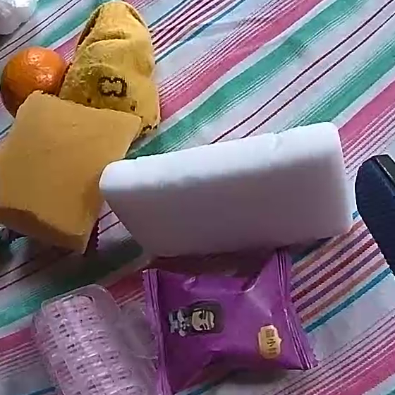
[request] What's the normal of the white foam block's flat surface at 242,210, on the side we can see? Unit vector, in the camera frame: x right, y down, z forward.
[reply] x=-0.10, y=0.78, z=-0.62
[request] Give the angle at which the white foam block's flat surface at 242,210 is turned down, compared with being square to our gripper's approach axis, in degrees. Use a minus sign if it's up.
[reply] 15
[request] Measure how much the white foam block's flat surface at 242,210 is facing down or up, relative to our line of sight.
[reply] down by 53 deg
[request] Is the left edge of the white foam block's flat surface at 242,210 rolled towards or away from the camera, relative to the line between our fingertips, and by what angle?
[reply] away from the camera by 8 deg
